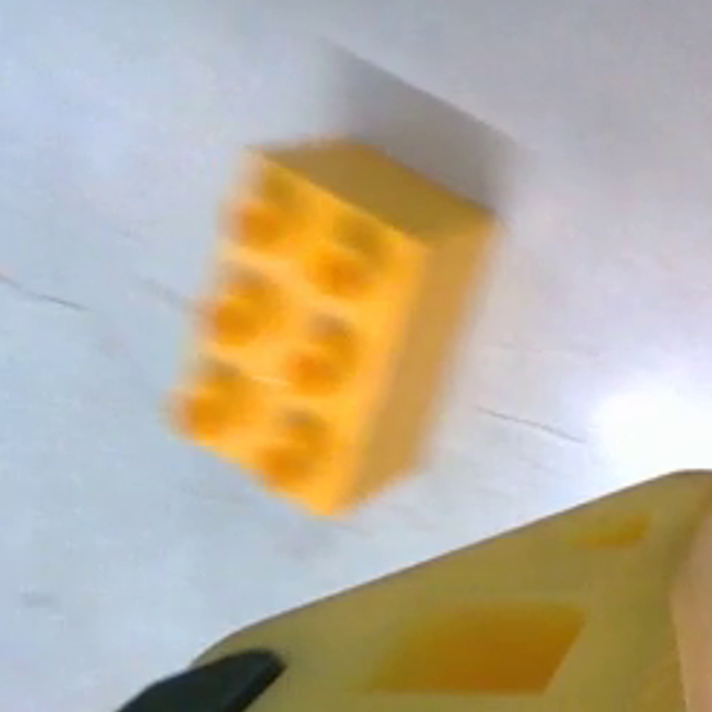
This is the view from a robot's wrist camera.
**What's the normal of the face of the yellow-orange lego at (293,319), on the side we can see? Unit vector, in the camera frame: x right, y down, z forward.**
(-0.65, 0.24, -0.72)

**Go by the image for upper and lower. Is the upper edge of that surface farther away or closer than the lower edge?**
closer

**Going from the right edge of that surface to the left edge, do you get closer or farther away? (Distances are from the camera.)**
farther away

